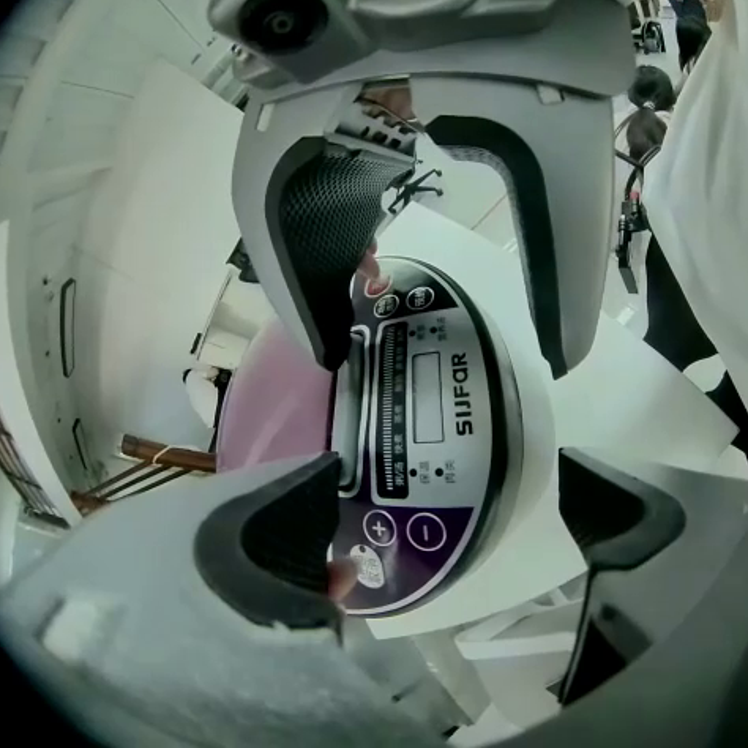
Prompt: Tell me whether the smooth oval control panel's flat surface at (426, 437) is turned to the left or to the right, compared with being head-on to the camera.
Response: Left

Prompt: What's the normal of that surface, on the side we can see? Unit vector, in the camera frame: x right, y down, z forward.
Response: (-0.49, -0.28, -0.82)

